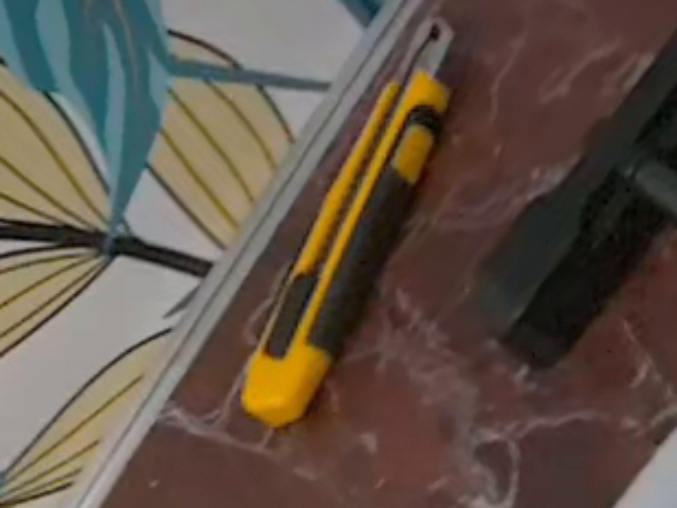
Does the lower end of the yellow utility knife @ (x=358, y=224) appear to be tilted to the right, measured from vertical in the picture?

no

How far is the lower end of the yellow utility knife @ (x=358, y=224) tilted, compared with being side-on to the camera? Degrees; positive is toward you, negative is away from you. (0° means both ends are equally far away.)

14

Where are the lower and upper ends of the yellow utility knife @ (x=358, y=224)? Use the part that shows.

(x=264, y=421) and (x=452, y=26)

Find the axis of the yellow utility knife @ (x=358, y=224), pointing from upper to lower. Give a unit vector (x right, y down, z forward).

[-0.45, 0.87, -0.21]

